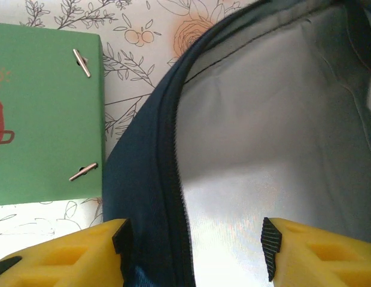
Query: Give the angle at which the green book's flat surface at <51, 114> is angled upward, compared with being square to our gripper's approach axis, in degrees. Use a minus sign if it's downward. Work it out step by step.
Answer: Normal (right, down, forward): (0.30, -0.01, -0.95)
Fingers: (0.03, -0.43, 0.90)
Result: 26
